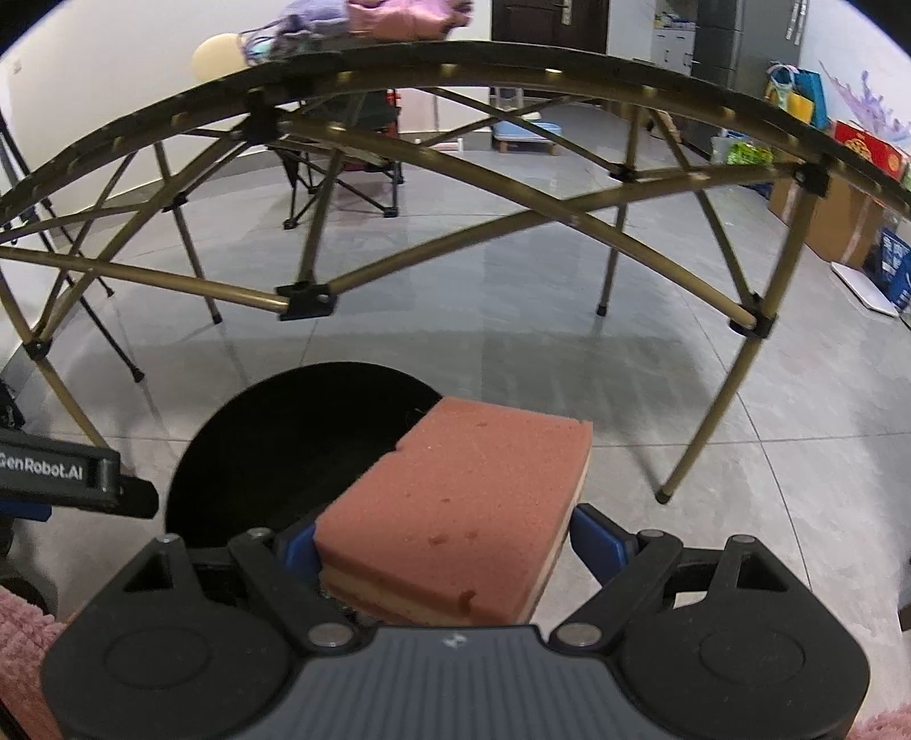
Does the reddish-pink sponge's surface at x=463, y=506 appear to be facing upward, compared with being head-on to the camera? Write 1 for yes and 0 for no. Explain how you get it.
Normal (right, down, forward): [-0.02, -0.91, -0.42]
Result: 1
